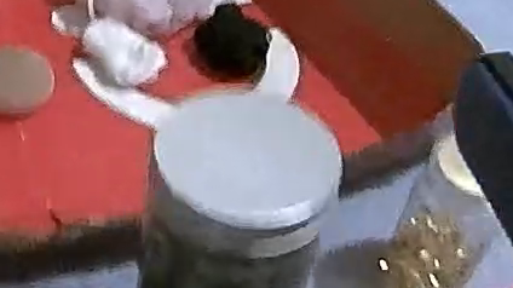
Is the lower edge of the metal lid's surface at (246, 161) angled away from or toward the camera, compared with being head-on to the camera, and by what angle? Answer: Toward by 44°.
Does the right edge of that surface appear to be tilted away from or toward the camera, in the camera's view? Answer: Away.
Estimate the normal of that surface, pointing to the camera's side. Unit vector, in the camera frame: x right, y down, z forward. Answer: (0.15, -0.70, -0.70)
